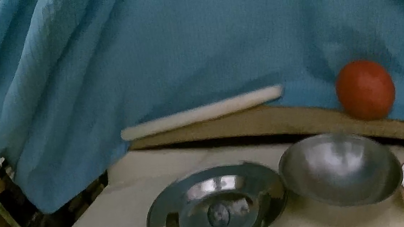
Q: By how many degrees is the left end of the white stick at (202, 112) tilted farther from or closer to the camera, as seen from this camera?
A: farther by 13°
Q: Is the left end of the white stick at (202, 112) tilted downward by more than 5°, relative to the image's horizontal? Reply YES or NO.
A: YES
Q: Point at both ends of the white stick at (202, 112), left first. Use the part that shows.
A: (122, 140) and (284, 94)
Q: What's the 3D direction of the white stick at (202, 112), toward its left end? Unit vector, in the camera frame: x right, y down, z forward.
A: [-0.94, 0.27, 0.21]
